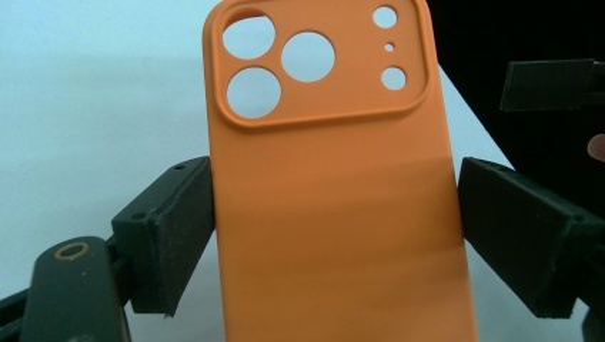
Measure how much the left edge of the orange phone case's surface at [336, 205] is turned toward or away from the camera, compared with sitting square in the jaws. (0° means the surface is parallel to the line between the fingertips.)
0°
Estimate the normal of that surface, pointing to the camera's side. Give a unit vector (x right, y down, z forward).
(-0.01, -0.07, -1.00)
